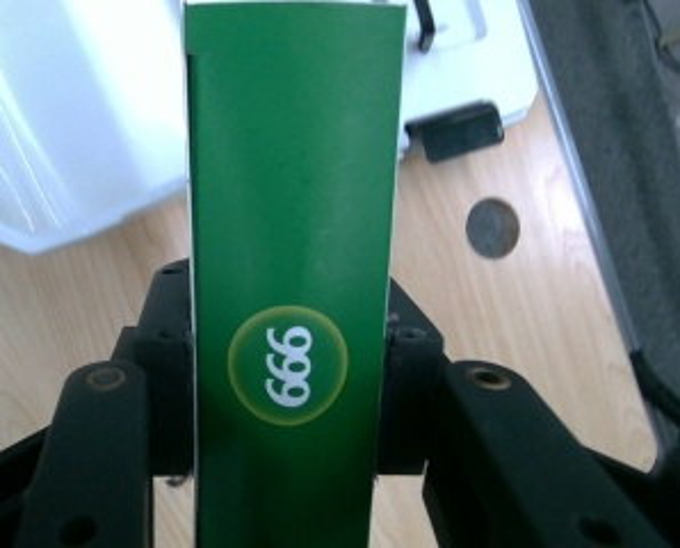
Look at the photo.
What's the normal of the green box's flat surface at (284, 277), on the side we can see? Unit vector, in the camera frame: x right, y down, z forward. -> (0.22, 0.21, -0.95)
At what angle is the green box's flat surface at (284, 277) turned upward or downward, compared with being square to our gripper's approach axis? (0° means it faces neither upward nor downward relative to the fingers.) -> Upward by 6 degrees.
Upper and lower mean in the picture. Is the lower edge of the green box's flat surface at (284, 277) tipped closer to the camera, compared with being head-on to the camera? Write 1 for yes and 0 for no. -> 0
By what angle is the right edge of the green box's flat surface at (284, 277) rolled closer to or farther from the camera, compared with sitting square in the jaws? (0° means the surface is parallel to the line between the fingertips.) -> 0 degrees.
